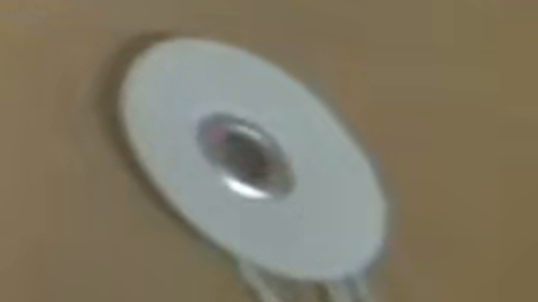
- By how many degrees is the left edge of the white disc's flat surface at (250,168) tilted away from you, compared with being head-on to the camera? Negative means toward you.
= -40
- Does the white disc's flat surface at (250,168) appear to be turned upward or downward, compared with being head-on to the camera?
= Upward.
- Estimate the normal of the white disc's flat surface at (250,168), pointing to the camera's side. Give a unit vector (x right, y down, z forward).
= (0.60, -0.39, -0.70)
